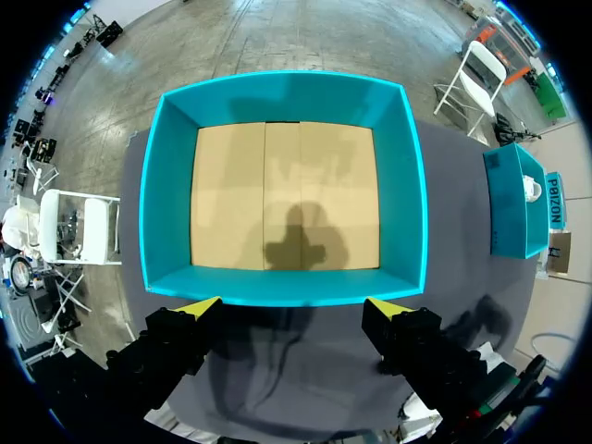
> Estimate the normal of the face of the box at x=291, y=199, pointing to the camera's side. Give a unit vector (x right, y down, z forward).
[0.01, -0.02, -1.00]
